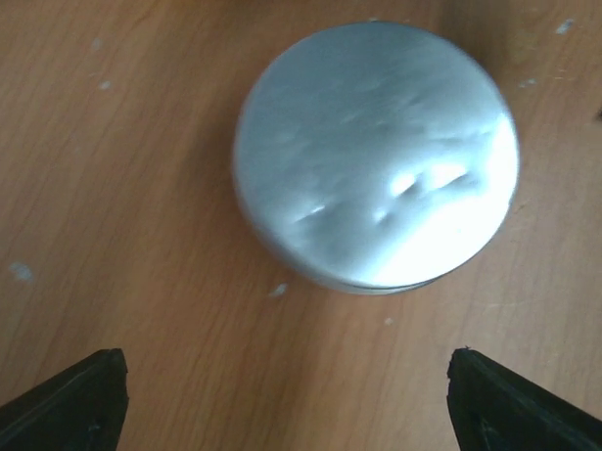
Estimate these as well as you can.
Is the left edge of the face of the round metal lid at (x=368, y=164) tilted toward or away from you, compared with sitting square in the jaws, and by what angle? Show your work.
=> Normal (right, down, forward): (0.05, -0.20, -0.98)
Line between the fingertips: (1.00, 0.00, 0.03)
Result: 1 deg toward
